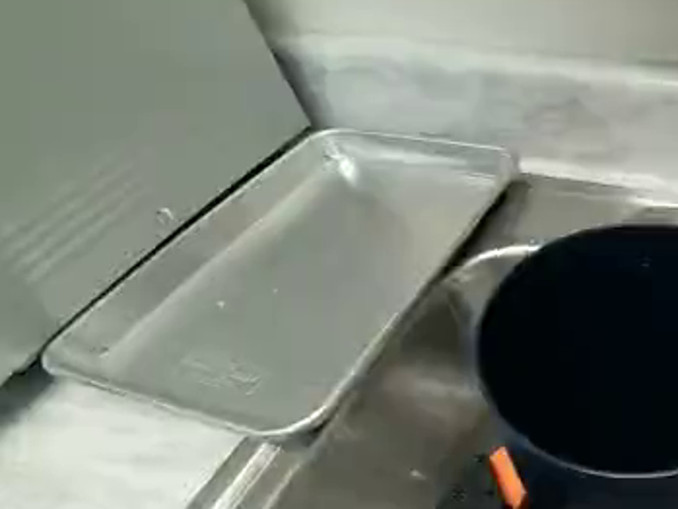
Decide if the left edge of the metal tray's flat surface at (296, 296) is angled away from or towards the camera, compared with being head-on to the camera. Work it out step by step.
Normal (right, down, forward): (-0.40, -0.75, -0.53)
Result: away from the camera
